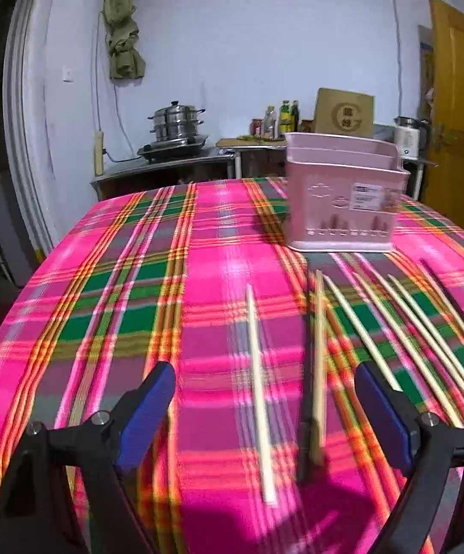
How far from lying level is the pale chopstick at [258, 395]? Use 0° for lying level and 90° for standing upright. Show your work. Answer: Ends: upper [249, 284]; lower [270, 504]
Axis, lower to upper (right, down, forward): x=0.01, y=-0.56, z=0.83
Up: x=-0.08, y=-0.82, z=-0.57
Result: 1°
